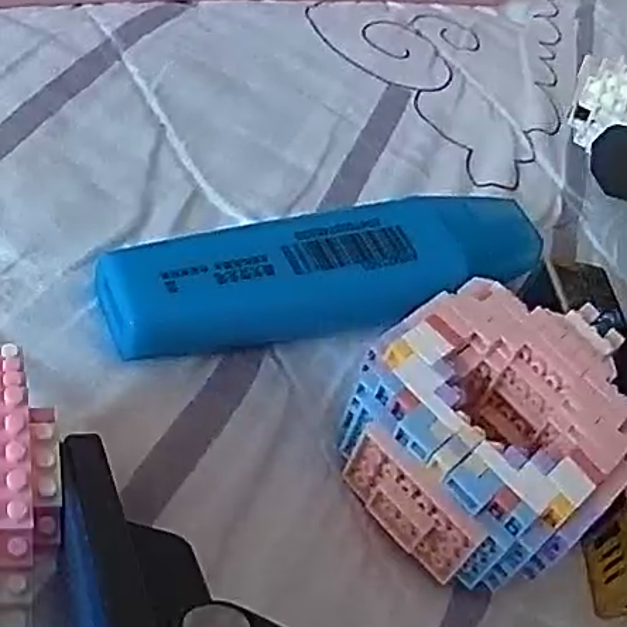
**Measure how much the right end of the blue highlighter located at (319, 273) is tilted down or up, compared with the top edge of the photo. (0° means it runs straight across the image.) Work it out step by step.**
Ends: right (537, 219); left (98, 323)
Result: up by 13 deg

